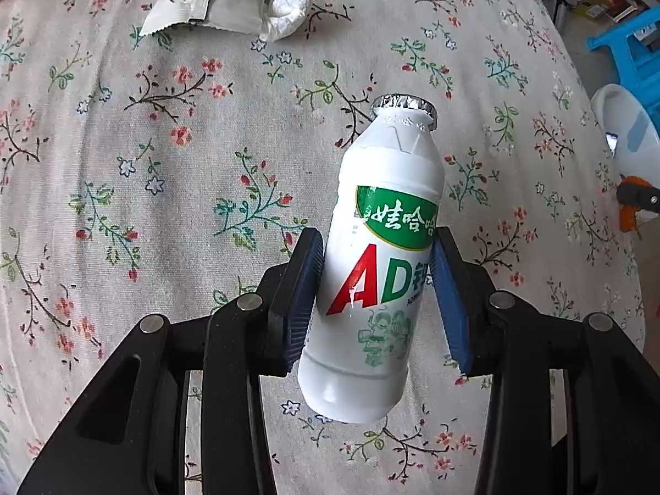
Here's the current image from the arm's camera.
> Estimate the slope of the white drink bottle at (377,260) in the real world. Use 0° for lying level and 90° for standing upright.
12°.
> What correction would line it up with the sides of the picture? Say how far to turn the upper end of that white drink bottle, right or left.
Turn it 12° left.
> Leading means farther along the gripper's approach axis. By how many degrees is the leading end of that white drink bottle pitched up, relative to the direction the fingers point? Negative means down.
63
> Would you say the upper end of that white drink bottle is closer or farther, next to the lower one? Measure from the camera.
Closer.
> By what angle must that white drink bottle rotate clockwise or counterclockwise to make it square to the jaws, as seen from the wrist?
Turn it 13° counterclockwise.
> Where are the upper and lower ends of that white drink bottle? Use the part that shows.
(410,95) and (340,421)
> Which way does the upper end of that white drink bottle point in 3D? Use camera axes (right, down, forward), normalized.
(0.21, -0.97, -0.11)
